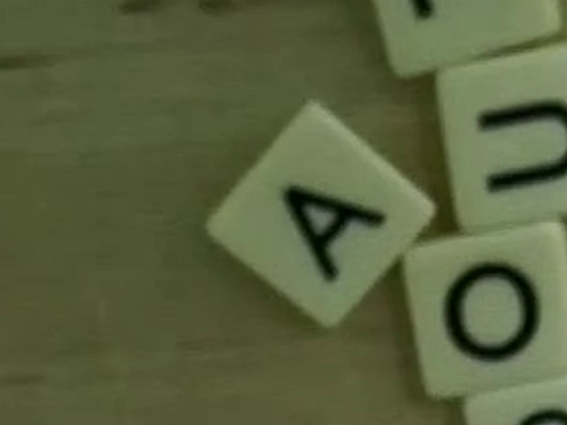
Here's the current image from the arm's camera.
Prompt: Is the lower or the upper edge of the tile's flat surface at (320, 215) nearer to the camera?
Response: The upper edge

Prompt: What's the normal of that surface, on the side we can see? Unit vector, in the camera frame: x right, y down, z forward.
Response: [0.04, 0.20, -0.98]

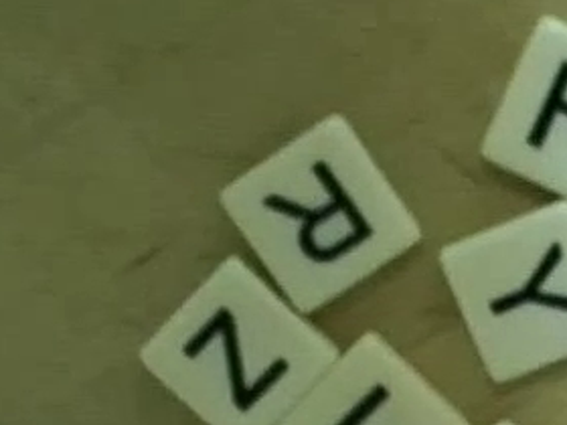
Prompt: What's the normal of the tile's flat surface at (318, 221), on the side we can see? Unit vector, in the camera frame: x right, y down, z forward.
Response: [-0.22, 0.16, -0.96]

